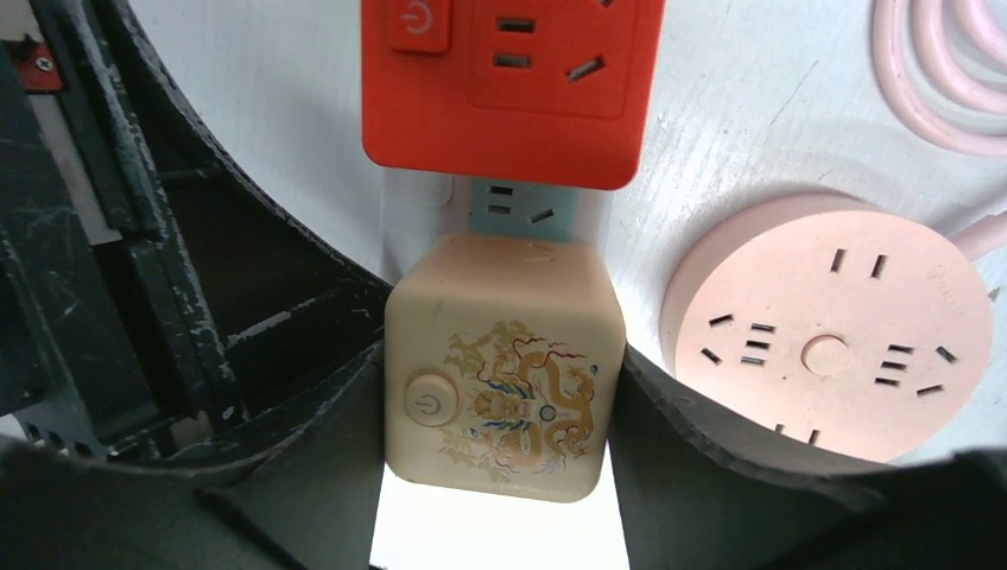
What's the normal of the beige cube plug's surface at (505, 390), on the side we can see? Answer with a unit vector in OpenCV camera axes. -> x=-0.09, y=0.23, z=-0.97
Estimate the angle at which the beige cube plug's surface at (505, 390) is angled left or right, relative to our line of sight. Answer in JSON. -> {"direction": "left", "degrees": 5}
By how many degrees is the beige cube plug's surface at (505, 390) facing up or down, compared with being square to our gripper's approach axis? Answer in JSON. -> {"direction": "up", "degrees": 37}
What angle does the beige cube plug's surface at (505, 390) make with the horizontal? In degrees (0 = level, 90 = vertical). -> 7°
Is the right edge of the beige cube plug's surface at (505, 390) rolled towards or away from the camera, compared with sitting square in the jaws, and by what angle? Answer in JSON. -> {"direction": "towards", "degrees": 4}
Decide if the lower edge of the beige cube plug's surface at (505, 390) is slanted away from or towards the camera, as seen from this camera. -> away
